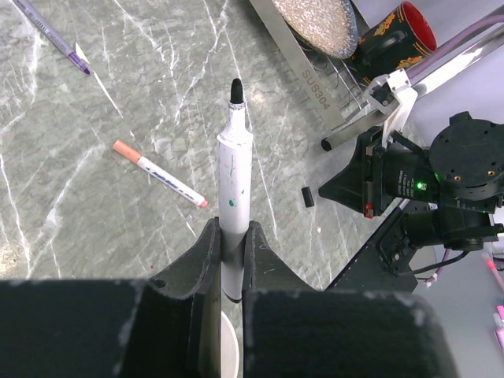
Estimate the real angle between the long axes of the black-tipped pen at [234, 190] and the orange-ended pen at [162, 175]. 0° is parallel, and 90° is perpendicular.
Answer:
52°
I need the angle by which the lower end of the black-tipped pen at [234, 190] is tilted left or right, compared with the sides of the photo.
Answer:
1° left
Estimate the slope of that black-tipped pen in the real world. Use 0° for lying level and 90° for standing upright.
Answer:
43°
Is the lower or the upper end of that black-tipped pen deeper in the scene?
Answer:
the lower end
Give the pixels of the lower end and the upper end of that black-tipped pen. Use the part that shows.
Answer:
[232, 302] and [237, 79]
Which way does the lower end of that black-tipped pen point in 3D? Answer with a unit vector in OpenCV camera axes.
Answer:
x=-0.05, y=0.84, z=0.54
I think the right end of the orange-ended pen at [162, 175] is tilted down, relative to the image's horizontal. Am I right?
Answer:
yep
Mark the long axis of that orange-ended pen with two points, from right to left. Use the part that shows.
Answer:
[206, 205] and [114, 143]
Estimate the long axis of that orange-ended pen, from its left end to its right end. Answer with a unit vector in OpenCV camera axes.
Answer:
x=0.76, y=0.56, z=0.32
